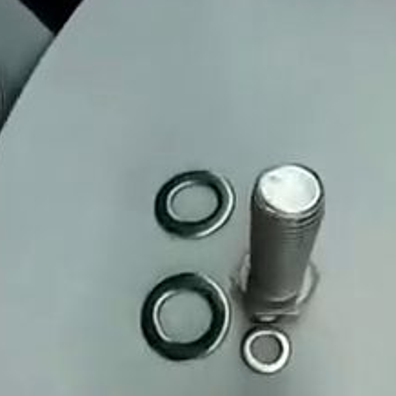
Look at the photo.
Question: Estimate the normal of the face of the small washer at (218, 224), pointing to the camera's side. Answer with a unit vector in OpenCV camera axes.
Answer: [-0.11, -0.57, -0.82]

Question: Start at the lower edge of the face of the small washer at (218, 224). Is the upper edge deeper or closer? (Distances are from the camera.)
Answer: deeper

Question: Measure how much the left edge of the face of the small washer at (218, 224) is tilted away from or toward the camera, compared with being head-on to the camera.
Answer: 4° away

